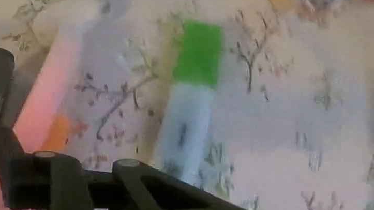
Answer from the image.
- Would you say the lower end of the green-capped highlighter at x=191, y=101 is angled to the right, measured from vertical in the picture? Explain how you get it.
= Ends: lower x=171, y=180; upper x=203, y=22
Result: No.
